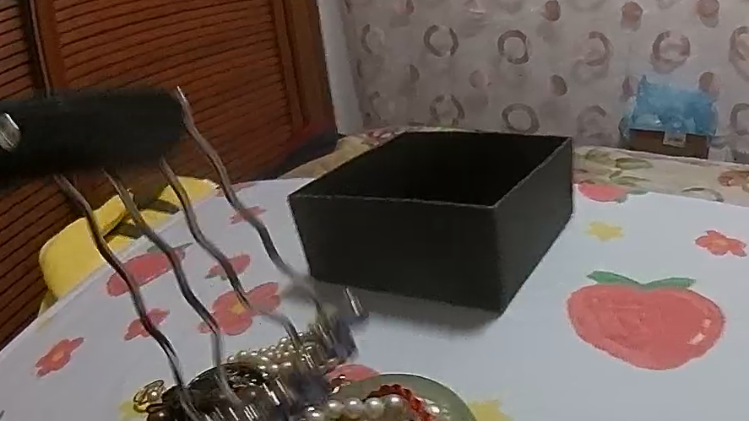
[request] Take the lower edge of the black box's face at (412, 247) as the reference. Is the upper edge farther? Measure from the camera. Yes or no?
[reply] No
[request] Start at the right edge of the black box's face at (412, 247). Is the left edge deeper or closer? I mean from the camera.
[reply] Deeper
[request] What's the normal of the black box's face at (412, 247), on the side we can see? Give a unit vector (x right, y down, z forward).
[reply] x=-0.56, y=0.41, z=-0.72
